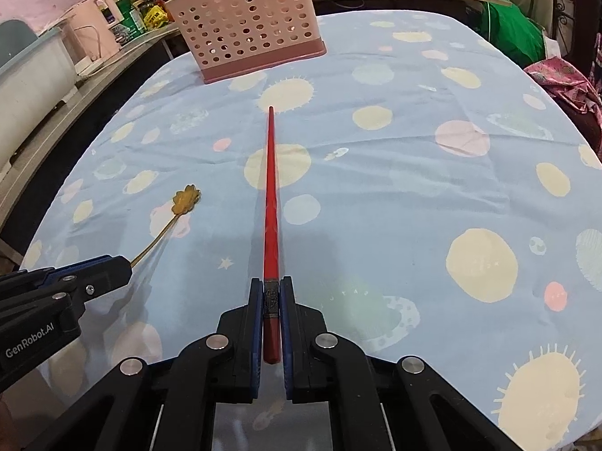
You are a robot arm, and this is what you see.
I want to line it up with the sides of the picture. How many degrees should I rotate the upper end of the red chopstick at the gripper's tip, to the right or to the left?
0 degrees
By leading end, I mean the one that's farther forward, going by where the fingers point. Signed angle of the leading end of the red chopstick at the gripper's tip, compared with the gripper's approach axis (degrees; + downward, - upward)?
-28
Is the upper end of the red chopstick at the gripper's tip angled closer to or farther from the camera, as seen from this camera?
farther from the camera
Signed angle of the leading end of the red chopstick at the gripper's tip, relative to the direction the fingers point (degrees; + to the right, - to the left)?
0
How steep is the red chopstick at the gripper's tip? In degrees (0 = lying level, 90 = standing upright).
9 degrees
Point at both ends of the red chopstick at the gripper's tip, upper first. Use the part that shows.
(271, 107) and (272, 363)
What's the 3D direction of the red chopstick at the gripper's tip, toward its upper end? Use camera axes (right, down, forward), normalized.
(-0.08, -0.70, 0.71)
